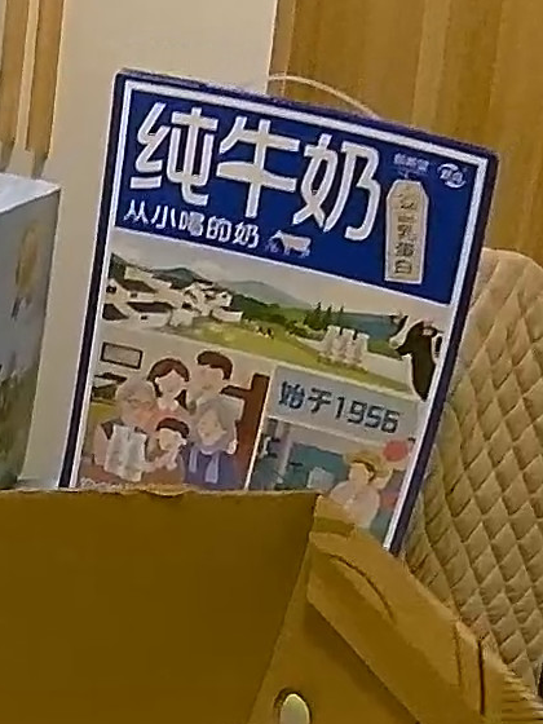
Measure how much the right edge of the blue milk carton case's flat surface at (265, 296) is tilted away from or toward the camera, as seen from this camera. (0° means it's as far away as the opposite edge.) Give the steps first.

Normal (right, down, forward): (-0.05, 0.26, -0.96)
Result: Toward by 3°

